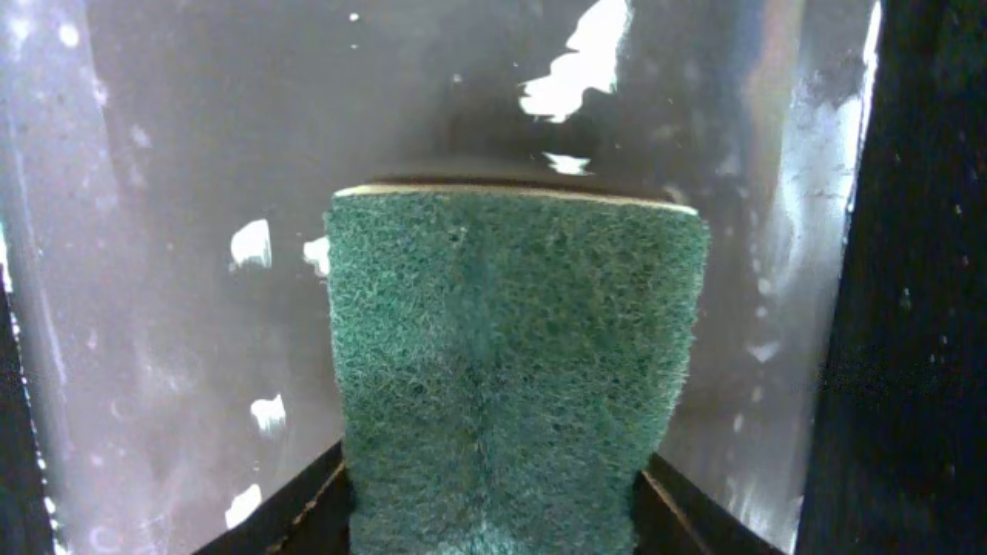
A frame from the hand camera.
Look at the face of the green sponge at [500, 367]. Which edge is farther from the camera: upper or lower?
Lower.

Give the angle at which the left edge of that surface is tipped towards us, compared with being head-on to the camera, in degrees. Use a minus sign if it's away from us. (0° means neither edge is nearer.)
-2

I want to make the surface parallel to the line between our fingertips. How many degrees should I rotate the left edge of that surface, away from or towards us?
Turn it towards us by 3 degrees.

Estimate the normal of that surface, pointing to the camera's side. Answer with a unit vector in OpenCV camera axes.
x=-0.04, y=0.23, z=-0.97

